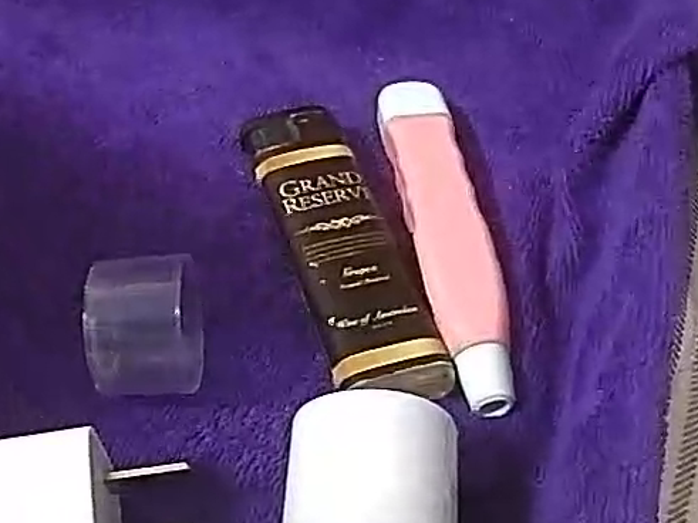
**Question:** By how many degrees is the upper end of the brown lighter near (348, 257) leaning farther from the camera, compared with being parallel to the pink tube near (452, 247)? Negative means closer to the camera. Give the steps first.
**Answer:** Ends: upper (281, 106); lower (412, 410)
Axis, lower to upper (right, down, forward): [-0.32, -0.75, 0.58]
Other ends: upper (403, 80); lower (496, 416)
Other axis, lower to upper: [-0.14, -0.78, 0.61]
Result: -2

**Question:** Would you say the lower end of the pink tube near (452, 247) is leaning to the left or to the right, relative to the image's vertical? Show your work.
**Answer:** Ends: lower (496, 416); upper (403, 80)
Result: right

